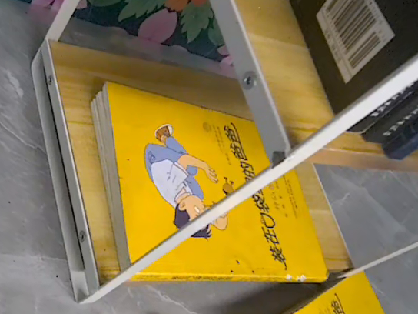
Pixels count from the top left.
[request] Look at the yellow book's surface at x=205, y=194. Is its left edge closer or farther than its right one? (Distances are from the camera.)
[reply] Closer
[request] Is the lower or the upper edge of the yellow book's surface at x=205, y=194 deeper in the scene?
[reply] Upper
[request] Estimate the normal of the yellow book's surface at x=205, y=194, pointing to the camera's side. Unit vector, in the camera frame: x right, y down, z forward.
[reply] (0.66, -0.43, -0.62)
